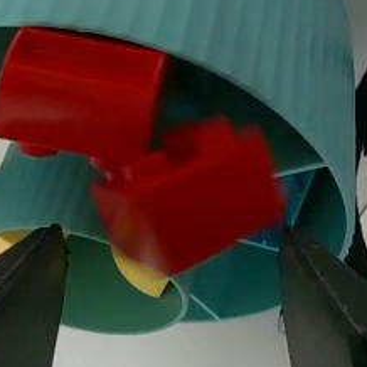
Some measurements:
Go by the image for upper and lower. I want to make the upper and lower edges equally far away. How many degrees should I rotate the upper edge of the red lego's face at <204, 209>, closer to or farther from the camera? Turn it farther from the camera by 33 deg.
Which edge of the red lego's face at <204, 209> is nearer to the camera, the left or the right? Left.
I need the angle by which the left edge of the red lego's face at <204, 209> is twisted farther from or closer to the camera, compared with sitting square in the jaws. Closer by 16 deg.
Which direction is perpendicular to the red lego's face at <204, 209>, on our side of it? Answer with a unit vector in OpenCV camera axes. (0.27, 0.49, -0.83)
